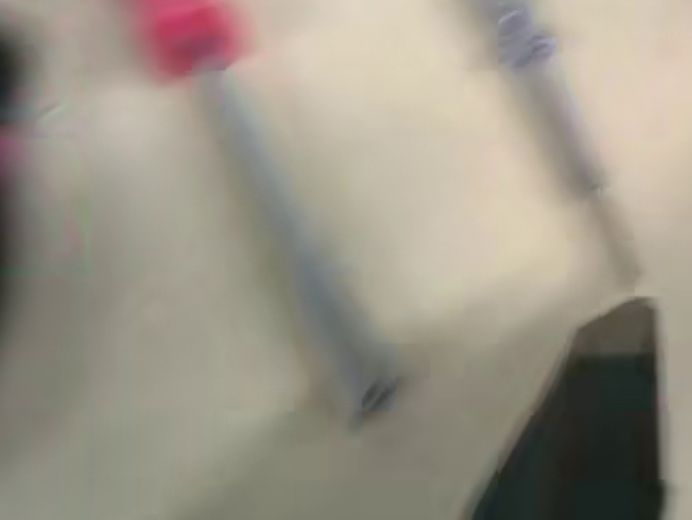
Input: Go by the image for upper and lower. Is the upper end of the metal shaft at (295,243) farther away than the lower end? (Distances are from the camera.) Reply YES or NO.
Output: YES
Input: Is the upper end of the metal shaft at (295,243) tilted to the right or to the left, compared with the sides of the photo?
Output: Left.
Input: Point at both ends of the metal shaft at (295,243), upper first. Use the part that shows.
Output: (207,64) and (378,411)
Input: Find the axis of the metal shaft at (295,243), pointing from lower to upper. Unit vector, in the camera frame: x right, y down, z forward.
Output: (-0.38, -0.76, 0.52)
